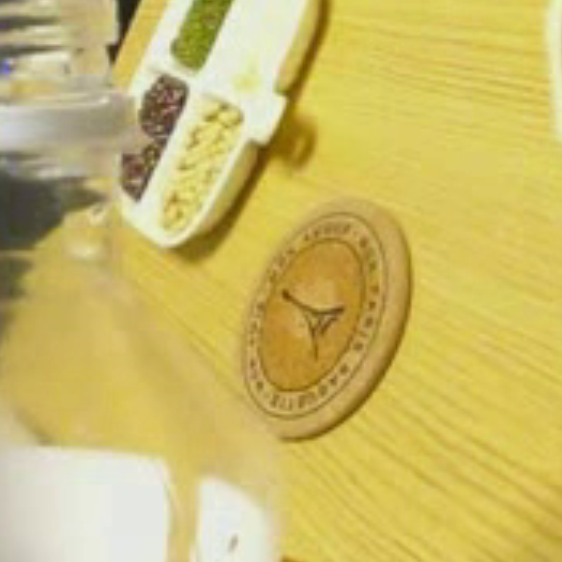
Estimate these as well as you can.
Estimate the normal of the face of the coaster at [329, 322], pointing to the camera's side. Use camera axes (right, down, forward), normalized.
x=-0.78, y=-0.32, z=-0.54
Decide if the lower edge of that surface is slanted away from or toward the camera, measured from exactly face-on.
Toward.
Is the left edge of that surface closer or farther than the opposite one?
Farther.
